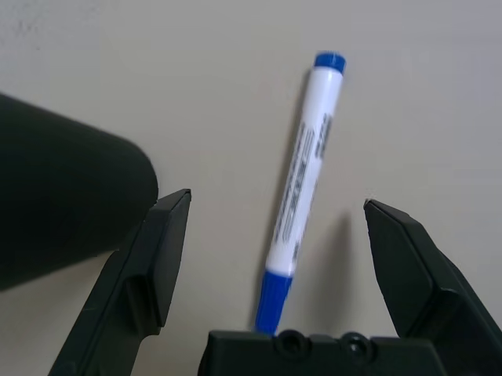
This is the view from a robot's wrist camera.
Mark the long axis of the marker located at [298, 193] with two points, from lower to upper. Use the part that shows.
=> [265, 332] and [331, 52]
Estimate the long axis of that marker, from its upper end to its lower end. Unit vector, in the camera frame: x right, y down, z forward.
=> [-0.22, 0.97, 0.06]
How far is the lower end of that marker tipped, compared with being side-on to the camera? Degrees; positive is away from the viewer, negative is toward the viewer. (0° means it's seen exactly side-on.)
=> 3
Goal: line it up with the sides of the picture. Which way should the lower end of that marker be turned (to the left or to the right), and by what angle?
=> Turn it right by 13 deg
